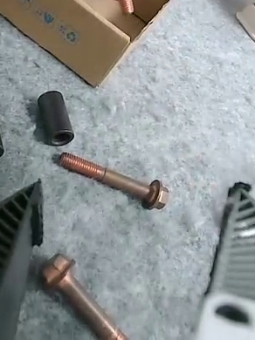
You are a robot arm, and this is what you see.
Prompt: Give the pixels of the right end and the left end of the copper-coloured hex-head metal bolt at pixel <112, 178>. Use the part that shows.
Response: <167, 201> and <59, 157>

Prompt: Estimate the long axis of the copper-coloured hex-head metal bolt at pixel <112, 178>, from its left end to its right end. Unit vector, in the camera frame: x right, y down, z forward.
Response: x=0.88, y=0.36, z=0.32

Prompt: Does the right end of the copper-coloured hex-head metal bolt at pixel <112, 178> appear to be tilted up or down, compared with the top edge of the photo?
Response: Down.

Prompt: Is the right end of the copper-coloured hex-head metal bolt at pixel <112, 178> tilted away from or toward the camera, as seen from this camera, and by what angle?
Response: Away by 18°.

